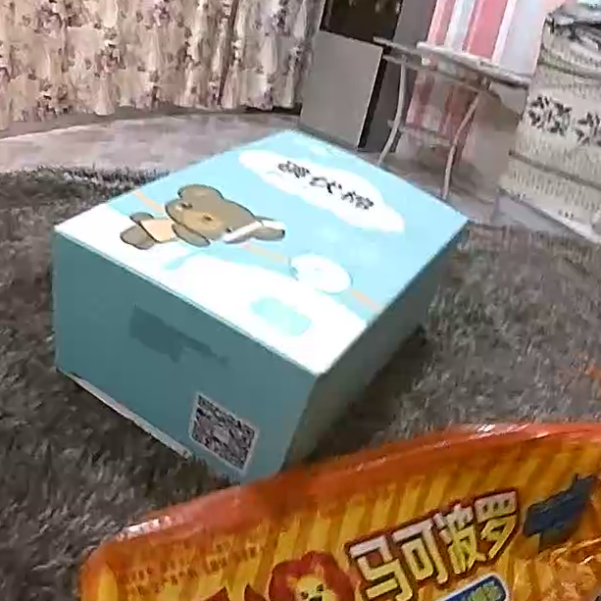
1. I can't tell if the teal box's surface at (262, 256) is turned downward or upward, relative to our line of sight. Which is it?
up
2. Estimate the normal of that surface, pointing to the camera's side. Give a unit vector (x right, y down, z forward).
(0.27, -0.77, -0.57)
